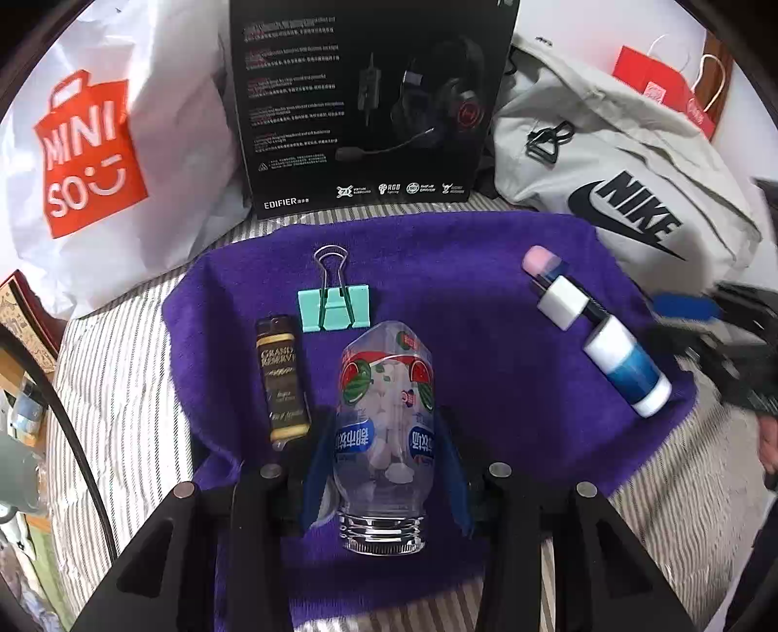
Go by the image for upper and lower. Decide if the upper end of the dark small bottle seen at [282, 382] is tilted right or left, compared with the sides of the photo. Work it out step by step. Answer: Ends: upper [271, 316]; lower [296, 447]
Result: Left.
